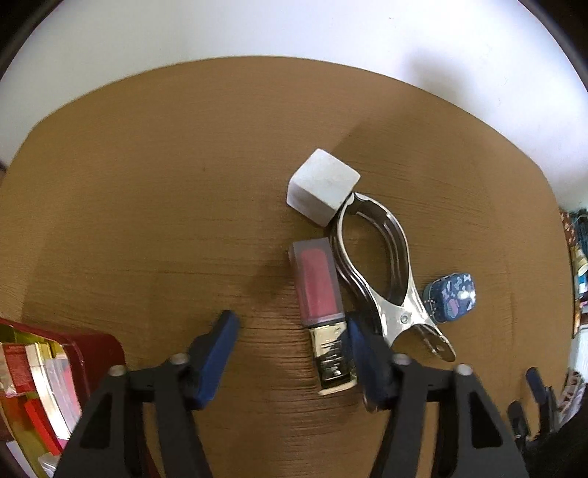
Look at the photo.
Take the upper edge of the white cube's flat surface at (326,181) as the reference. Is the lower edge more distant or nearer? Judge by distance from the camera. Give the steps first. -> Normal (right, down, forward): [0.08, -0.25, -0.96]
Result: Nearer.
